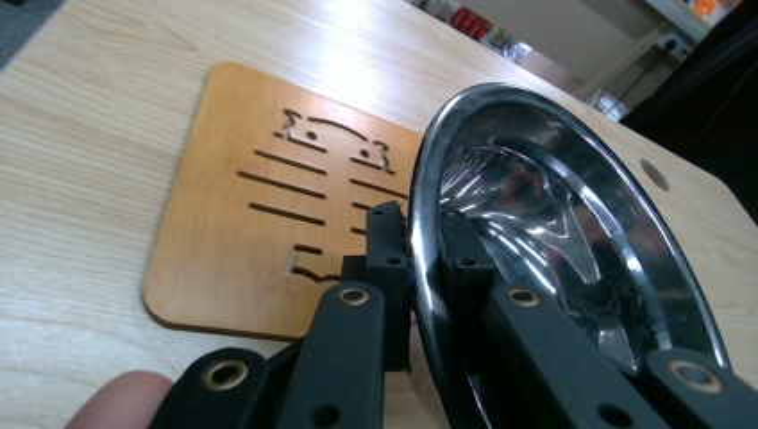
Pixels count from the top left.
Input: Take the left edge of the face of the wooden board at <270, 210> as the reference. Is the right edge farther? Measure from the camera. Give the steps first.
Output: Normal (right, down, forward): x=0.47, y=-0.53, z=-0.71
Result: Yep.
